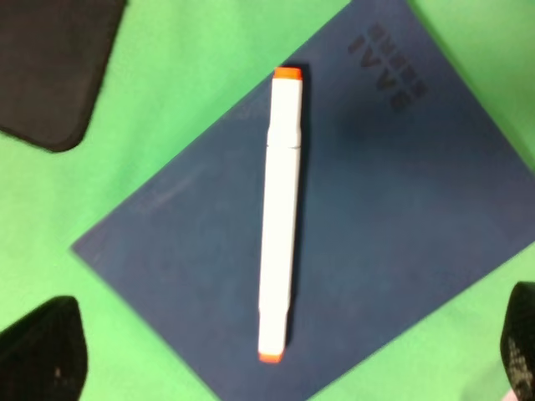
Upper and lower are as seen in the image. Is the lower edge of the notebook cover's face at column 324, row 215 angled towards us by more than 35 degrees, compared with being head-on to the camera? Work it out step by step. Normal (right, down, forward): (-0.06, 0.23, -0.97)
Result: No
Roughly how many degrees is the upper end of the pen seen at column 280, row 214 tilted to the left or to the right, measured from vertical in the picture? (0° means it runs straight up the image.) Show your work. Ends: upper column 289, row 67; lower column 270, row 363
Result: 4 degrees right
